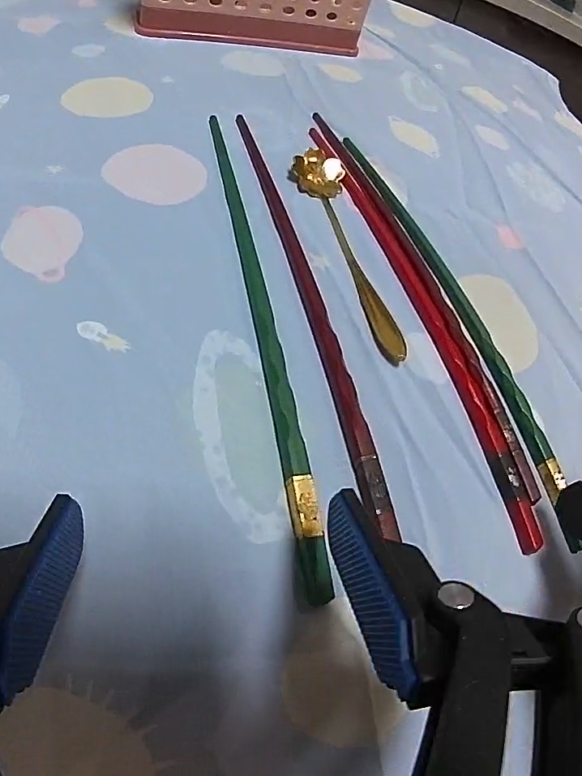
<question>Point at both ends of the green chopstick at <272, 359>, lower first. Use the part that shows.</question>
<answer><322, 605> and <210, 115></answer>
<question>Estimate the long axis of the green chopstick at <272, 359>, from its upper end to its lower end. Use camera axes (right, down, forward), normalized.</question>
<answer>(0.21, 0.87, -0.45)</answer>
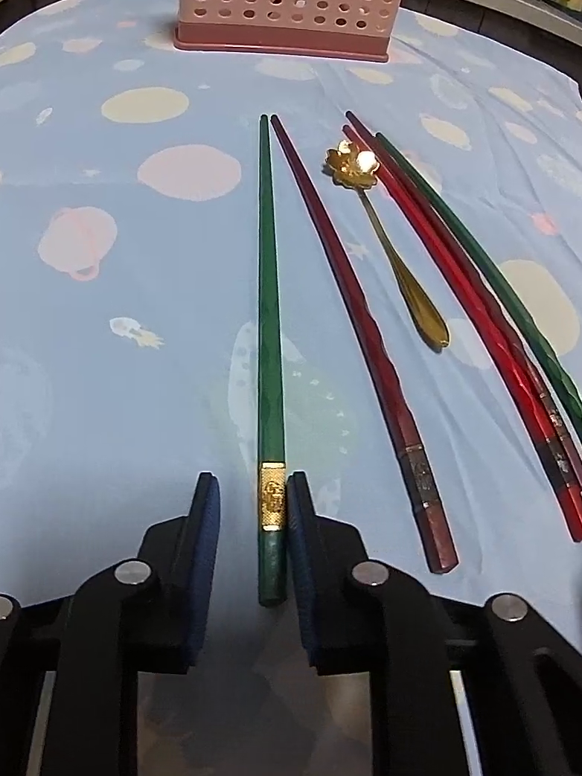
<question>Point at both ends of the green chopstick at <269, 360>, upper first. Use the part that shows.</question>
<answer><263, 115> and <272, 605></answer>
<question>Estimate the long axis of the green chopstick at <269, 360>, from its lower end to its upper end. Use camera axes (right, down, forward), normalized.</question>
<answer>(-0.04, -0.88, 0.48)</answer>
